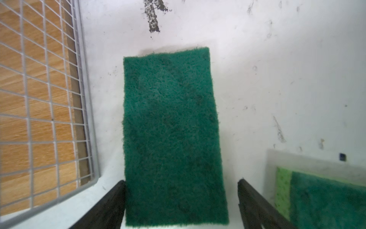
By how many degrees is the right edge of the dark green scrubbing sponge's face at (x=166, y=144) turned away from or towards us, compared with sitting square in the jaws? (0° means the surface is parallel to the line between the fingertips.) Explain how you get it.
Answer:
Normal (right, down, forward): (-0.05, -0.13, -0.99)
Line between the fingertips: (1.00, 0.00, 0.01)
Result: Towards by 3 deg.
